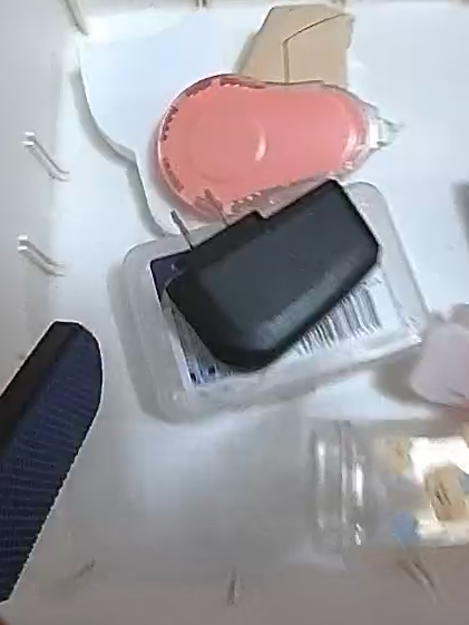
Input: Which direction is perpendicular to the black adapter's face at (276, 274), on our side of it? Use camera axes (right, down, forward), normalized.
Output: x=0.03, y=-0.10, z=-0.99
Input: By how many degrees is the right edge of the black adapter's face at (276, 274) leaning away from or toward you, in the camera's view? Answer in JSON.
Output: {"direction": "away", "degrees": 5}
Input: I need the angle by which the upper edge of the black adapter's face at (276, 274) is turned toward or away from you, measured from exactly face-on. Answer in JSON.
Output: {"direction": "away", "degrees": 9}
